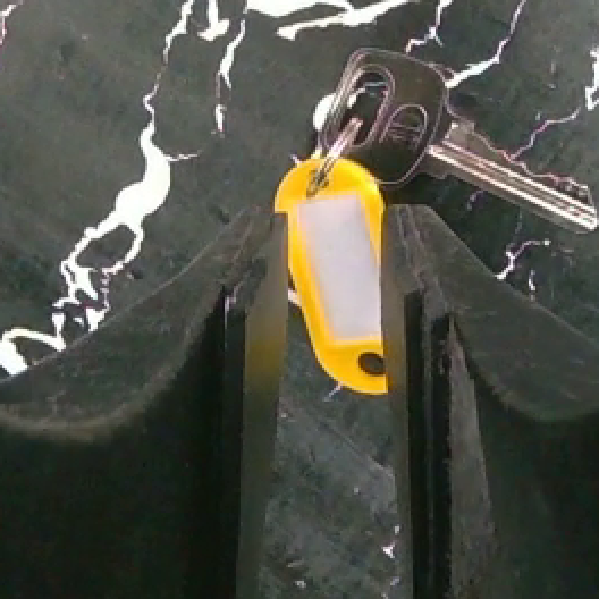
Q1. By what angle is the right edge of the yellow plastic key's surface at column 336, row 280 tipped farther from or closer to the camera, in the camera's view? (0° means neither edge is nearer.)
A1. closer by 13 deg

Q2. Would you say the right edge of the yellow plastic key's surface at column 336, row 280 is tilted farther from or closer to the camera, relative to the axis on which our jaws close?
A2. closer

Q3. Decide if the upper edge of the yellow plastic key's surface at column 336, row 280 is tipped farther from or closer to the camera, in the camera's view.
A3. closer

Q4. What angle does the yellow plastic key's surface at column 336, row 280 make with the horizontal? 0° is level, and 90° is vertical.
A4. 4 deg

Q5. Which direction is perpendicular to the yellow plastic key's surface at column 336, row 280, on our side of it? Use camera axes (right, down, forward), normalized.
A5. [-0.25, 0.43, -0.87]

